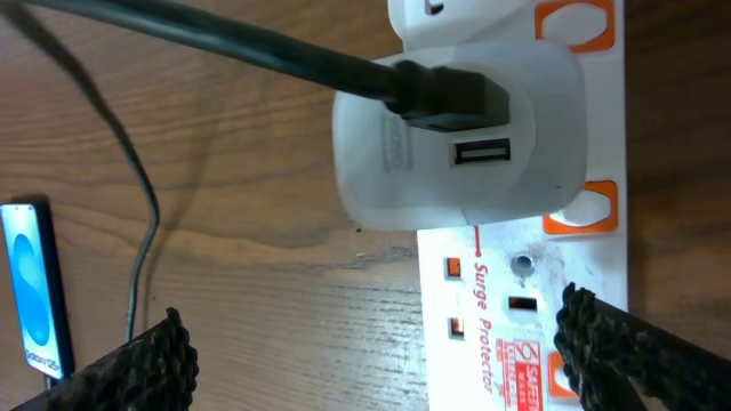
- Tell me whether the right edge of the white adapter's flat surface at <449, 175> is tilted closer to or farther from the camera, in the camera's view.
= Closer to the camera
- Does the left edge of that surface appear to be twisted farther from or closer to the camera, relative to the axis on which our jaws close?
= Farther from the camera
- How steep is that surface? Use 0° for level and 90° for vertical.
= 2 degrees
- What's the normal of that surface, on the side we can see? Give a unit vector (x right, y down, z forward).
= (-0.45, 0.15, -0.88)
